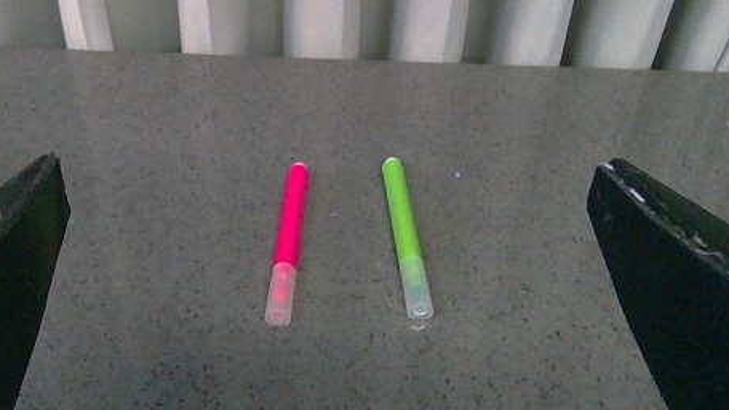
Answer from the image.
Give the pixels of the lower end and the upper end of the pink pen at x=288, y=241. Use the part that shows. x=277, y=325 and x=299, y=162
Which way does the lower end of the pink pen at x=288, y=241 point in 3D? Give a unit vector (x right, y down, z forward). (-0.02, 0.71, -0.71)
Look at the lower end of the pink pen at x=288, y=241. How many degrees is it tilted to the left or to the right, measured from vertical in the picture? 8 deg to the left
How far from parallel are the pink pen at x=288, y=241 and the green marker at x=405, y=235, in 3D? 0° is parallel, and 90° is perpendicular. 6 deg
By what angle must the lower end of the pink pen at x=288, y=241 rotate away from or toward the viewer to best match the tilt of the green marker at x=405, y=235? turn it 1 deg toward the viewer
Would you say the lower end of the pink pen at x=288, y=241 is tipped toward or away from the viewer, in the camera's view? toward the viewer
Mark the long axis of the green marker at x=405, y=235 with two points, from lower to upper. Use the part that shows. x=422, y=318 and x=390, y=157
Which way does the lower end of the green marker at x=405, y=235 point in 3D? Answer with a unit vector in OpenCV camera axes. (0.08, 0.70, -0.71)
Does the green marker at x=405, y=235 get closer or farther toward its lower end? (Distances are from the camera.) closer
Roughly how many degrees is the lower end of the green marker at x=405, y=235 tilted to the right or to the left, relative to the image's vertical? 11 deg to the right
